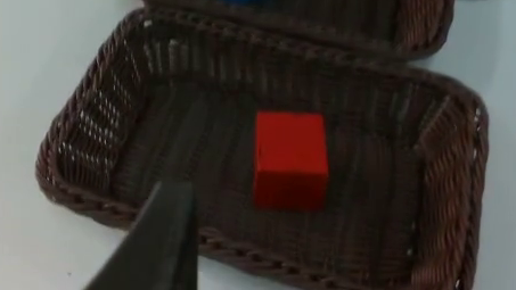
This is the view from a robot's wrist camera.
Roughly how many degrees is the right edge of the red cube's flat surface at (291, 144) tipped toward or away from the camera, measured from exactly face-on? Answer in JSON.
{"direction": "away", "degrees": 5}
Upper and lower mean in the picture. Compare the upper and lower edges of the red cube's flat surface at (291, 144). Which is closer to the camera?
Lower
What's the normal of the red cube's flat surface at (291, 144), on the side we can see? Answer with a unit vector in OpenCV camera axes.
x=0.04, y=-0.57, z=-0.82
